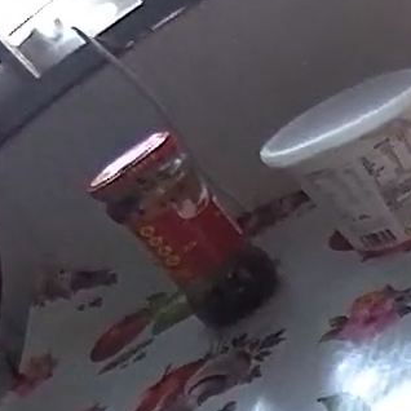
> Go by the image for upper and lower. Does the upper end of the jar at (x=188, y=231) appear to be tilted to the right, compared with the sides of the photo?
no
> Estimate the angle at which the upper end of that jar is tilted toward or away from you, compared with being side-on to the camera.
13° toward
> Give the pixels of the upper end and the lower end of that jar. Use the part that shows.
(x=125, y=152) and (x=249, y=312)
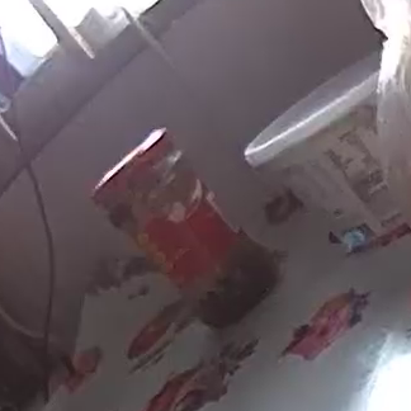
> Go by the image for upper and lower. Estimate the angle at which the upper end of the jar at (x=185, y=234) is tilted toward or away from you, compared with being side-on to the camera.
10° toward
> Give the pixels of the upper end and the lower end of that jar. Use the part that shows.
(x=122, y=158) and (x=251, y=310)
